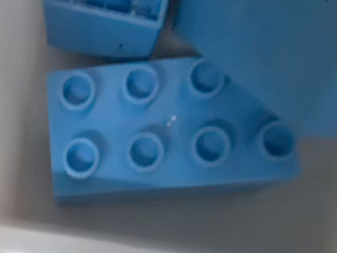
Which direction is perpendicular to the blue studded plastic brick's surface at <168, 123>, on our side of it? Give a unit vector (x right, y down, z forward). [0.21, -0.28, -0.94]
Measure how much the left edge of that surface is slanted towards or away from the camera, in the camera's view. 13° towards the camera
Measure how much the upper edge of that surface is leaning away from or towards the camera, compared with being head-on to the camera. 17° away from the camera
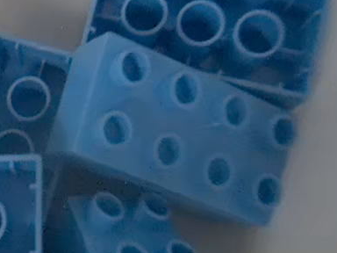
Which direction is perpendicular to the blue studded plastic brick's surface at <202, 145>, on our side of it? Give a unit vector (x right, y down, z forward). [0.51, -0.06, -0.86]
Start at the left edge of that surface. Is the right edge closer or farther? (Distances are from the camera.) farther
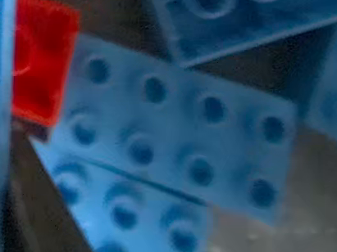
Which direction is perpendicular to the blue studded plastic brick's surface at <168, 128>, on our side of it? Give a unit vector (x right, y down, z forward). [0.27, 0.26, -0.93]
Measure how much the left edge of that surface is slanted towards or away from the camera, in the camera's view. 16° towards the camera
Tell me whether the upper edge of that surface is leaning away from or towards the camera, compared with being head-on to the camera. towards the camera
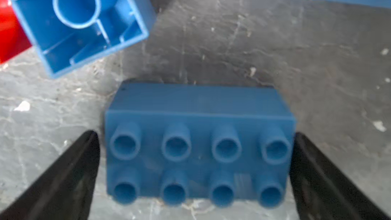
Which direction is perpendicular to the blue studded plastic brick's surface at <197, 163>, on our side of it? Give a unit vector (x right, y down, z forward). [0.01, 0.49, -0.87]
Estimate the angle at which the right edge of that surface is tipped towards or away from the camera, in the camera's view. 1° away from the camera
